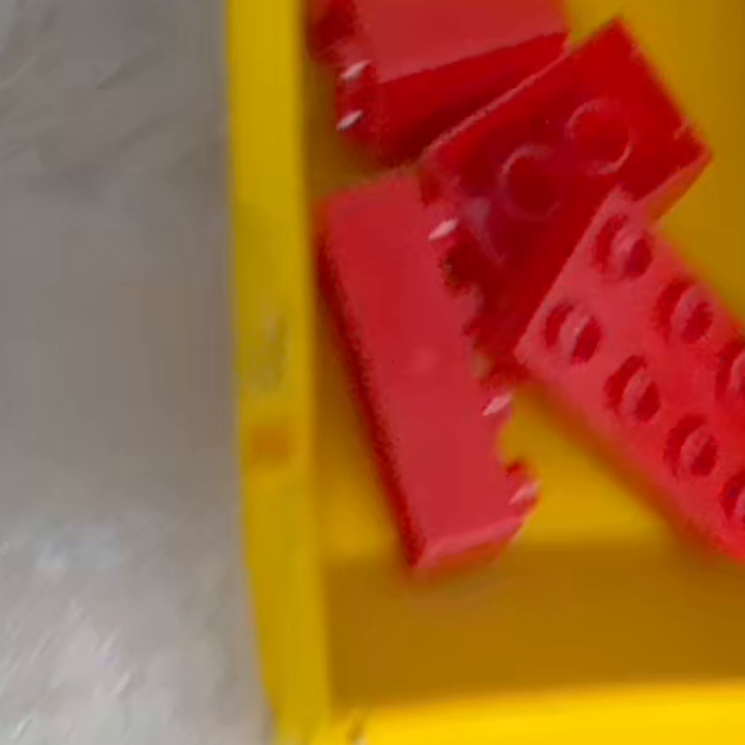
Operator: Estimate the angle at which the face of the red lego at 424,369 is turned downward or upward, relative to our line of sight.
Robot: up by 17 degrees
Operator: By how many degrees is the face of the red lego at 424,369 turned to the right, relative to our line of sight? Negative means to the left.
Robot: 3
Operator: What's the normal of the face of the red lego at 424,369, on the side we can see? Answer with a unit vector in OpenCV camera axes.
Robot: [0.01, -0.30, -0.95]
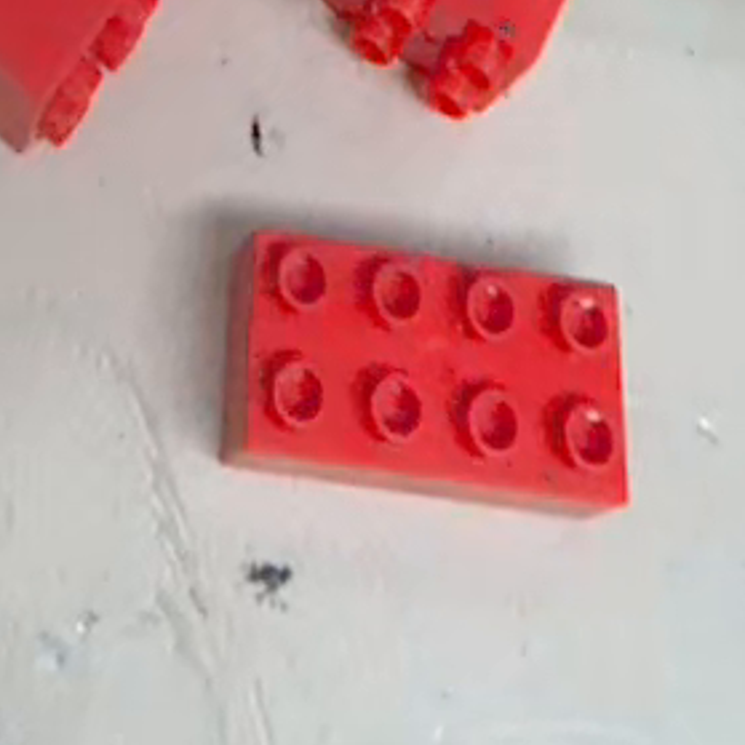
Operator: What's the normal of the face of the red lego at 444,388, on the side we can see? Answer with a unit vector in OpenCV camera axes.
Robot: [0.27, -0.19, -0.94]
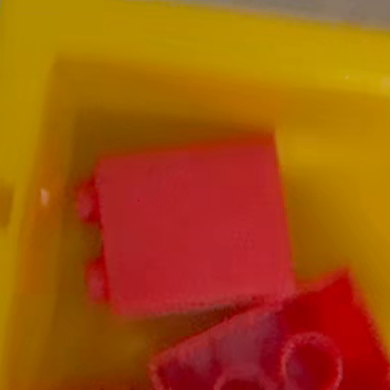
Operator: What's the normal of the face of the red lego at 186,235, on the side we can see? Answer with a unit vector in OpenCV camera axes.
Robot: [0.06, -0.05, -1.00]
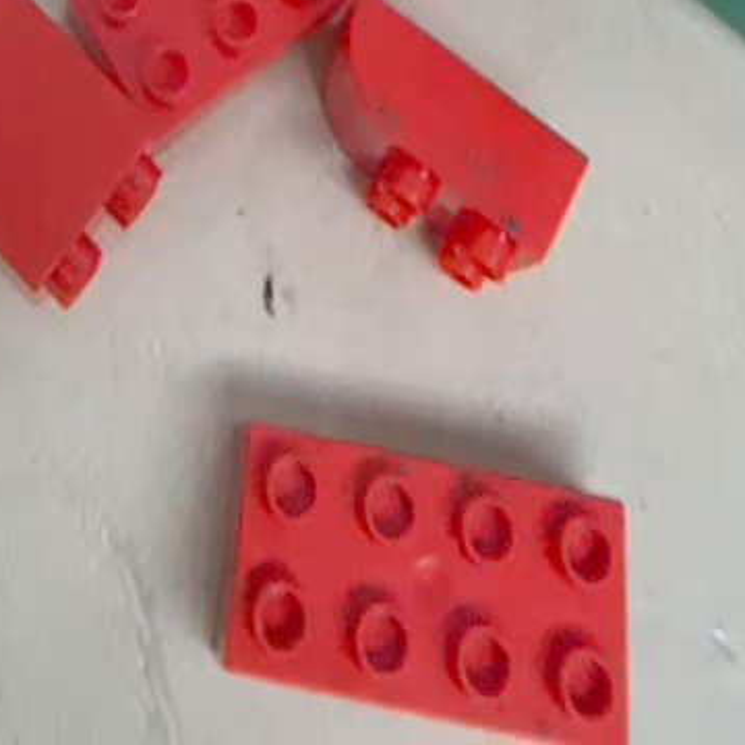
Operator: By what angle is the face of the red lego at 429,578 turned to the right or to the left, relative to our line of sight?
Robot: right by 13 degrees
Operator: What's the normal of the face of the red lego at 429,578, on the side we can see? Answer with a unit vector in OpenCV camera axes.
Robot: [0.19, -0.05, -0.98]
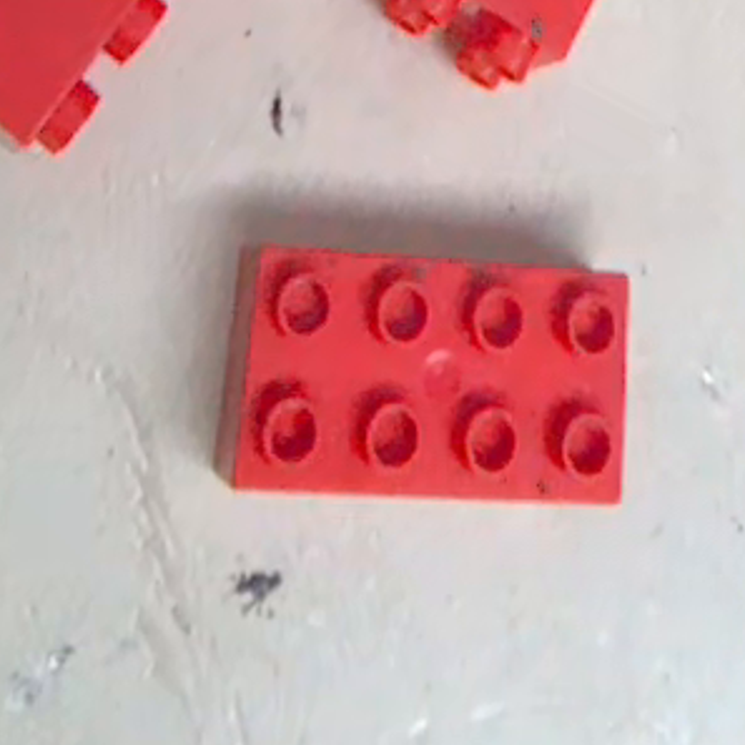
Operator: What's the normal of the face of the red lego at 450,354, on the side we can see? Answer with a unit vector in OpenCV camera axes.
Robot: [0.22, 0.05, -0.97]
